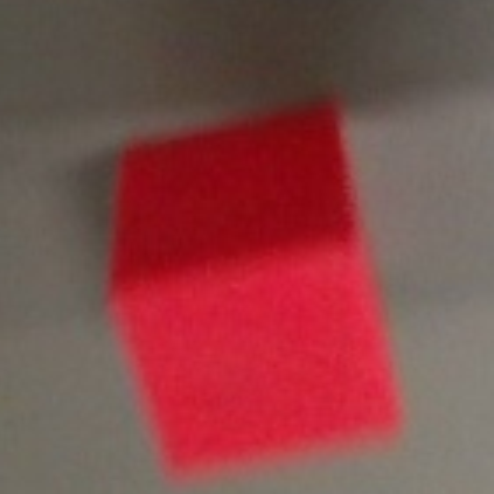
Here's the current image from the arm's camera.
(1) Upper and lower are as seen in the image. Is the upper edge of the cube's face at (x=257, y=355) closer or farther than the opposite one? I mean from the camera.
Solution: closer
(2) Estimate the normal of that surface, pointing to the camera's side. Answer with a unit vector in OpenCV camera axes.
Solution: x=0.02, y=0.62, z=-0.79
